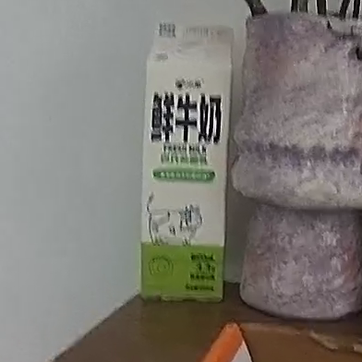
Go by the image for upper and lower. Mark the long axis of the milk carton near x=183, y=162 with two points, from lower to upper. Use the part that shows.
x=181, y=300 and x=189, y=24

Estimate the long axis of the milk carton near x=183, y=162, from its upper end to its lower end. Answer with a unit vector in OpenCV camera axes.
[-0.02, 0.99, 0.12]

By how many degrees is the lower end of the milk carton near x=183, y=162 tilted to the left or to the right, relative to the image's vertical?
to the left by 2°

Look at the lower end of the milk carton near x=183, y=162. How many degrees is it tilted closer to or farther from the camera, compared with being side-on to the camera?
farther from the camera by 6°

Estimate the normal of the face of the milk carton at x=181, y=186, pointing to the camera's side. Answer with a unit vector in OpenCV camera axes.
[-0.09, 0.12, -0.99]

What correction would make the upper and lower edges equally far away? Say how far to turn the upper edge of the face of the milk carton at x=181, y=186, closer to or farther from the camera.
turn it farther from the camera by 8°

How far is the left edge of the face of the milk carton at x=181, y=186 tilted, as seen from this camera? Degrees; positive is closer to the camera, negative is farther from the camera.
-5

